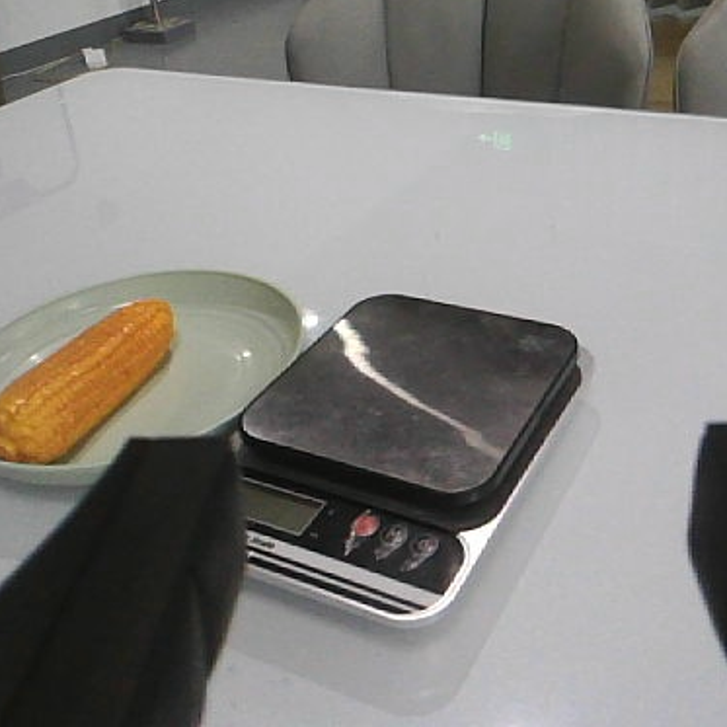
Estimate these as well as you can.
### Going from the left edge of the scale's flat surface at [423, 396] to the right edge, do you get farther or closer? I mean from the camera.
closer

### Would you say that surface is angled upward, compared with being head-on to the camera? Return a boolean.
true

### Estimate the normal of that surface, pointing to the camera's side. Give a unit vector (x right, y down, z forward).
(-0.12, -0.82, -0.56)

